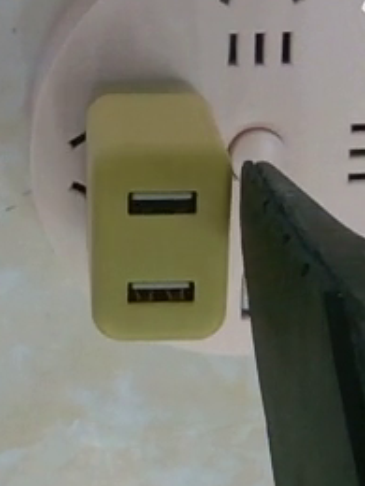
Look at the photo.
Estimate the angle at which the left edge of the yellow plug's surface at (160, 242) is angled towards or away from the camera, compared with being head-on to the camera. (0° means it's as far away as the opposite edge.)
Towards the camera by 5 degrees.
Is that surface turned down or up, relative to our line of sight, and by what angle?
Down by 25 degrees.
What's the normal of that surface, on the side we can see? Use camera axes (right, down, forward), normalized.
[0.10, 0.43, -0.90]
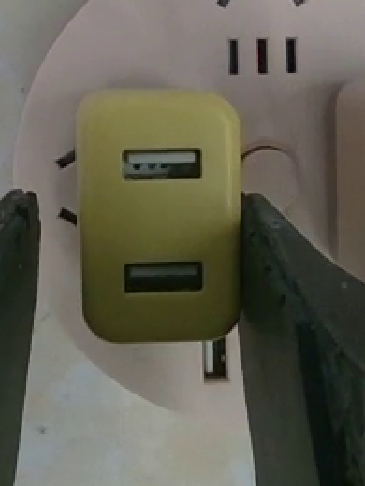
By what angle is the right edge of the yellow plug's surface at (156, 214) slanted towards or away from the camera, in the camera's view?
Away from the camera by 6 degrees.
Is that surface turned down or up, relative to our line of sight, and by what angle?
Down by 10 degrees.
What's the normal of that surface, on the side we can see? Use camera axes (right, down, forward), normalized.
[0.13, 0.20, -0.97]
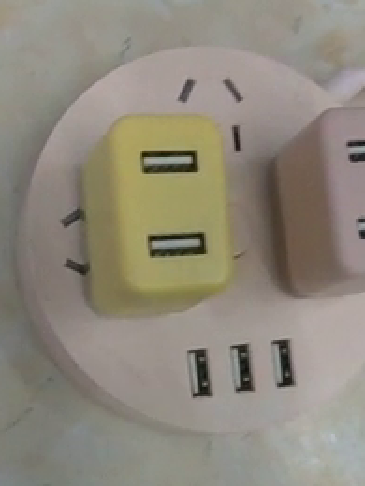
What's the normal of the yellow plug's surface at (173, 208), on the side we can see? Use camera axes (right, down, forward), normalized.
[0.25, -0.15, -0.96]
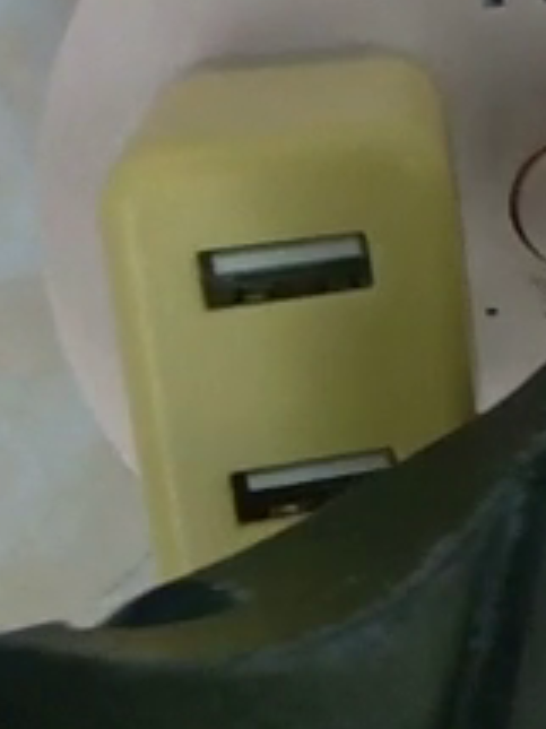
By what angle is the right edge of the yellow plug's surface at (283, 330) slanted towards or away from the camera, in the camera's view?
Towards the camera by 4 degrees.
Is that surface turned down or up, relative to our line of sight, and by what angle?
Down by 16 degrees.
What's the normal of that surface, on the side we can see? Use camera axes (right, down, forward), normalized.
[-0.08, 0.30, -0.95]
